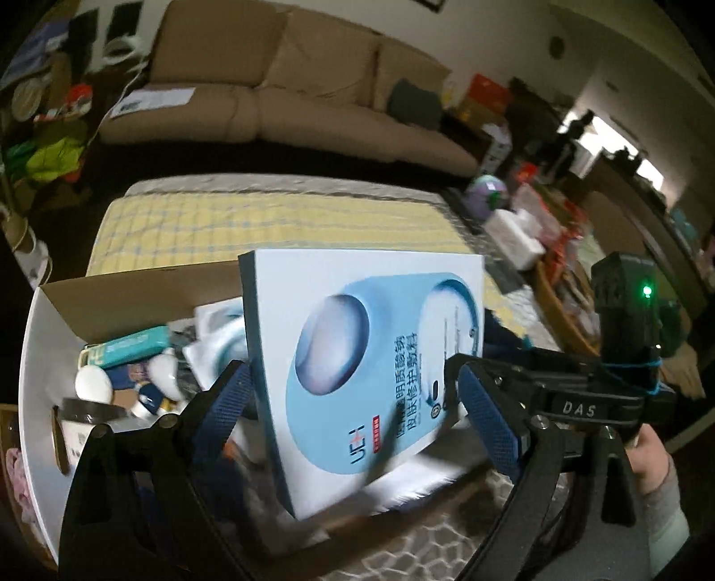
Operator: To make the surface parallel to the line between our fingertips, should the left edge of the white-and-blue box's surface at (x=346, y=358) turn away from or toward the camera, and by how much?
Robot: turn it 38° away from the camera
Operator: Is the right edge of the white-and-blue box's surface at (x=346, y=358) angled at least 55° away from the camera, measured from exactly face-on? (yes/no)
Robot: no
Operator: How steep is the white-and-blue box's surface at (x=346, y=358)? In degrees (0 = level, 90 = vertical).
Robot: 33°
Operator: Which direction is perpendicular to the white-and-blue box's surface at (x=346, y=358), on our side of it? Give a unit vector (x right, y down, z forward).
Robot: (0.64, -0.12, -0.76)
